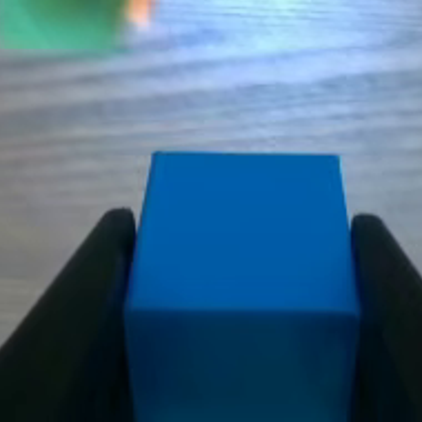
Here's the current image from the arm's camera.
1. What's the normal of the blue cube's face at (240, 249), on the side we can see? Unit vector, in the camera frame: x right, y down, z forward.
[0.02, -0.72, -0.70]
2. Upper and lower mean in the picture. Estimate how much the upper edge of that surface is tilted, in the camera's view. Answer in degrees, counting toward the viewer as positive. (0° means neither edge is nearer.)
-43
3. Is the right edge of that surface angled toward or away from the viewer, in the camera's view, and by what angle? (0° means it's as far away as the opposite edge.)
3 degrees away
